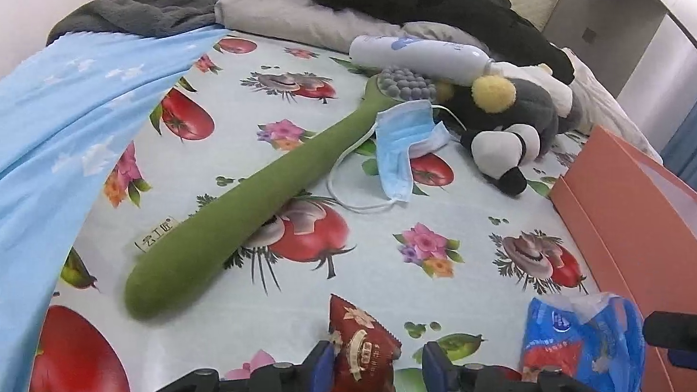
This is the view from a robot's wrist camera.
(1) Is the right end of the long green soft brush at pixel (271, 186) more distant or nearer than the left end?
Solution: More distant.
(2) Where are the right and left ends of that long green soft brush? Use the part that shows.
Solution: (424, 72) and (135, 320)
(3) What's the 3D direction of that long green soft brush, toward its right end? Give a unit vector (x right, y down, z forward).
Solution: x=0.43, y=-0.49, z=0.76
